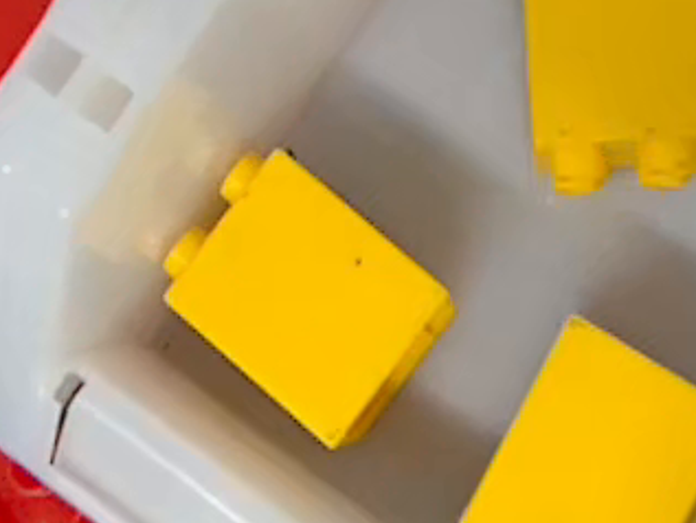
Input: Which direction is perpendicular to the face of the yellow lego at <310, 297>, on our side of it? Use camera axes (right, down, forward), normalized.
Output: x=-0.14, y=-0.09, z=-0.99
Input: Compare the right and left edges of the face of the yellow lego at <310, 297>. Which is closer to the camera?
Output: The right edge.
